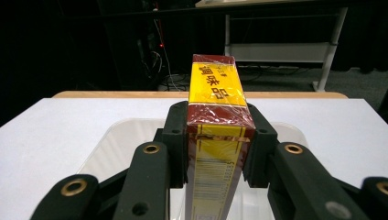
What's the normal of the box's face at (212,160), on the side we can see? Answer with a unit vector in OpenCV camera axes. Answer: x=-0.02, y=0.57, z=-0.82
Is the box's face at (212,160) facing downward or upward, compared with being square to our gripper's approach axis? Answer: down
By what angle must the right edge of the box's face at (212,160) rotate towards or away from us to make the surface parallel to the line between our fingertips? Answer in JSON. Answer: {"turn": "away", "degrees": 1}
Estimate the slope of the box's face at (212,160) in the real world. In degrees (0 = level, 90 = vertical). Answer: 90°
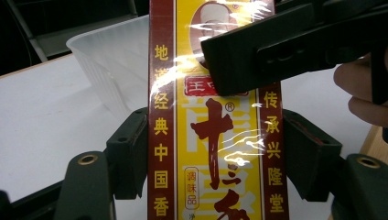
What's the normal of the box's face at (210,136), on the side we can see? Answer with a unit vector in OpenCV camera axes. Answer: x=0.03, y=-0.11, z=-0.99
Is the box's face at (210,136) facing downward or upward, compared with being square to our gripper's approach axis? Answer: up
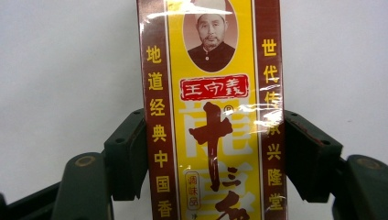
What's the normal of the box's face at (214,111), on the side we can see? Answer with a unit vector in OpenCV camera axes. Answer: x=-0.01, y=0.05, z=-1.00
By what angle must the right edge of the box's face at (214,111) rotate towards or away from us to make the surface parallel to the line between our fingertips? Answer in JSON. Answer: {"turn": "none", "degrees": 0}
